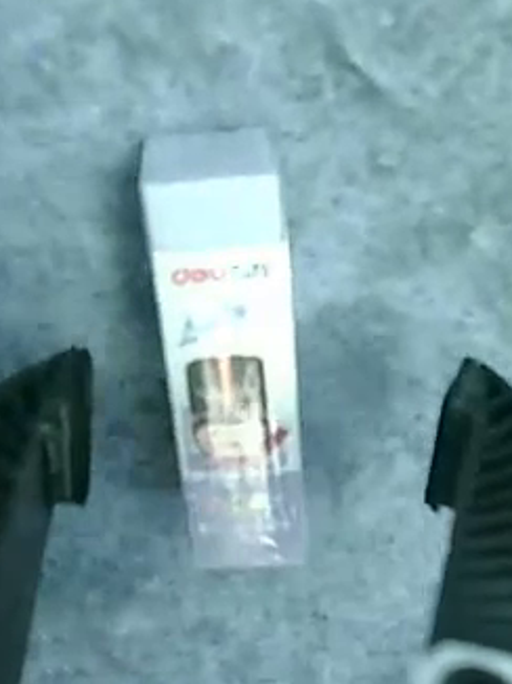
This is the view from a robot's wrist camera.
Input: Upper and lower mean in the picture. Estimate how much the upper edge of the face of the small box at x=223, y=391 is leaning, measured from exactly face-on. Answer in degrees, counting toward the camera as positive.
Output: 40
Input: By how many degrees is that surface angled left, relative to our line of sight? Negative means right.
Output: 0
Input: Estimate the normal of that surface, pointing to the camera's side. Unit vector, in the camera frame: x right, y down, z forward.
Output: x=0.03, y=0.60, z=-0.80
